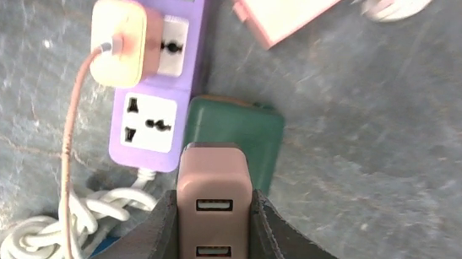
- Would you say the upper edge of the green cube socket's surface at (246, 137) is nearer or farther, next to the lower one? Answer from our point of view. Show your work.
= Normal (right, down, forward): [-0.01, 0.13, -0.99]
Result: Nearer.
